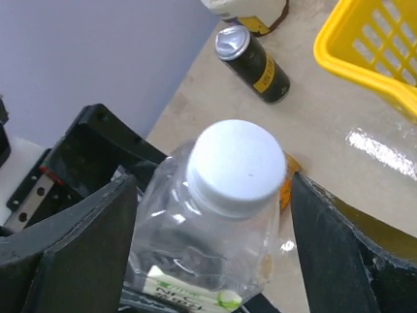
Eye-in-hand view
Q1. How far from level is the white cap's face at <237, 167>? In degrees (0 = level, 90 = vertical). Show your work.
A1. Normal (right, down, forward): [0.11, -0.47, -0.88]
Up: [-0.61, -0.26, -0.75]
Result: 44°.

